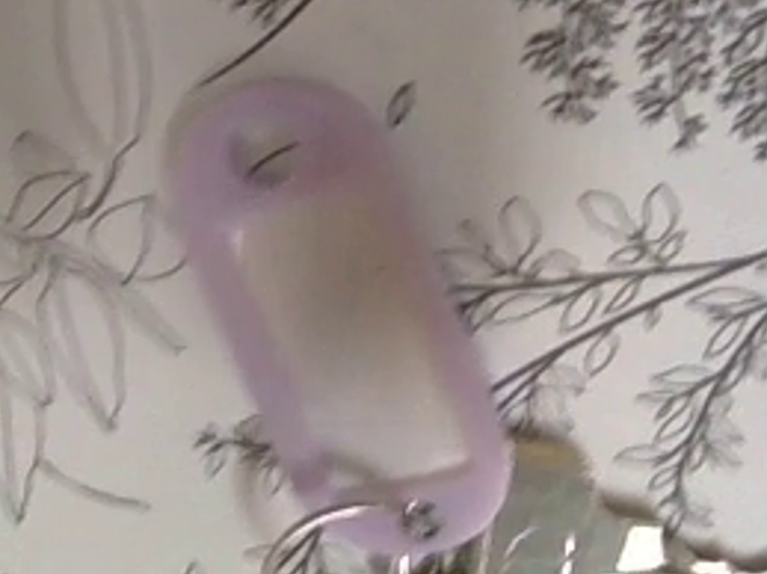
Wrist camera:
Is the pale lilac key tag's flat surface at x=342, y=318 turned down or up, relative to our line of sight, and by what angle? 25 deg down
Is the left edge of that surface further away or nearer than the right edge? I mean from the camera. further away
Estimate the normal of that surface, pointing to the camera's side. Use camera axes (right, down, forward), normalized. [-0.12, 0.39, -0.91]
